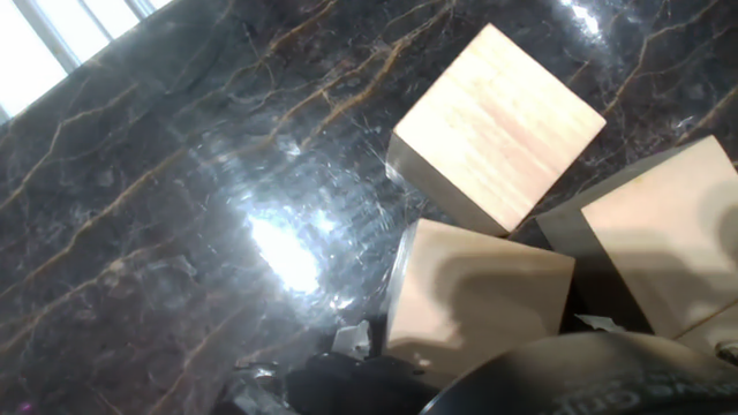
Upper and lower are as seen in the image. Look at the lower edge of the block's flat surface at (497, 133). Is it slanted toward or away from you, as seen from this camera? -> Toward.
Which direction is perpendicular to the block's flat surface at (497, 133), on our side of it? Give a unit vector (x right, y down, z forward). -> x=-0.01, y=-0.10, z=-0.99
